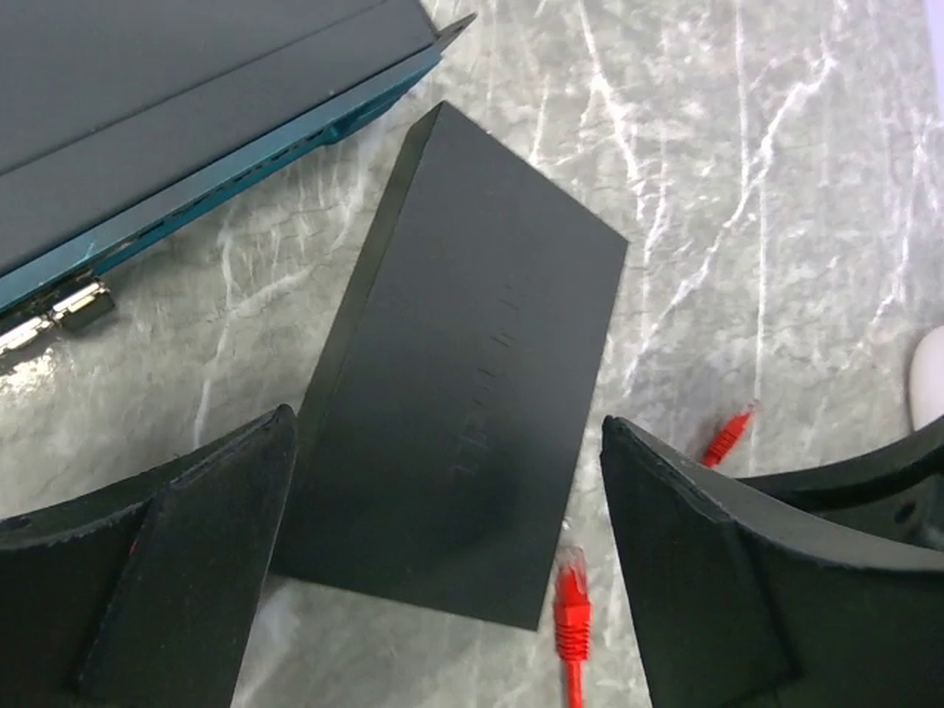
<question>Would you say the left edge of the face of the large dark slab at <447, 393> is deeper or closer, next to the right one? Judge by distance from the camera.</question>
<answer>closer</answer>
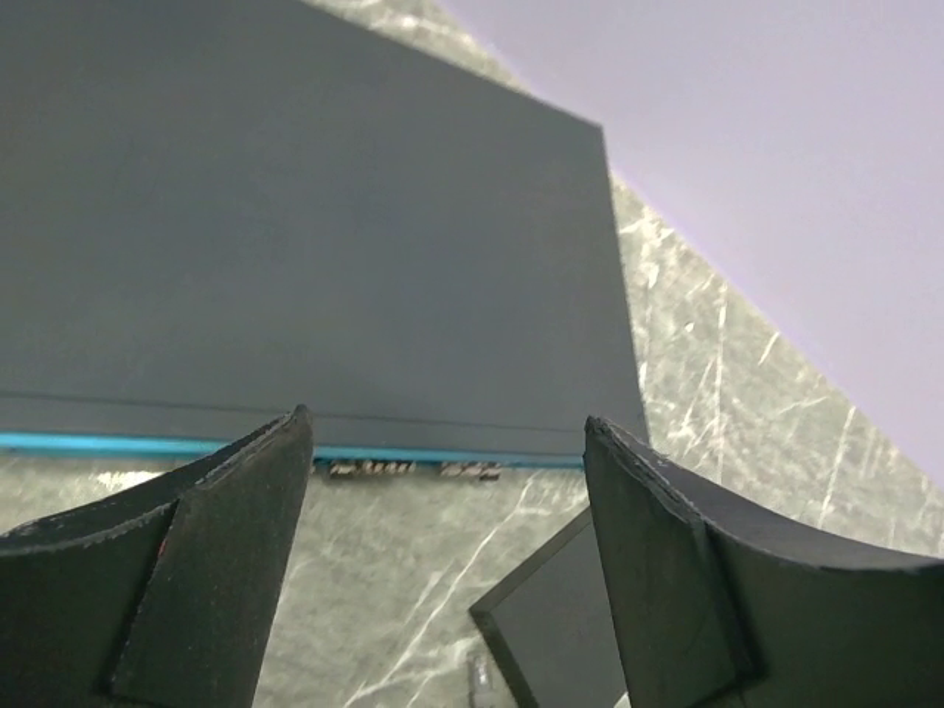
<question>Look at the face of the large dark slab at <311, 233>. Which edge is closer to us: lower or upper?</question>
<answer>the lower edge</answer>
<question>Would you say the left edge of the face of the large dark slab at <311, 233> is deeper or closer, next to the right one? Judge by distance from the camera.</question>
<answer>closer</answer>
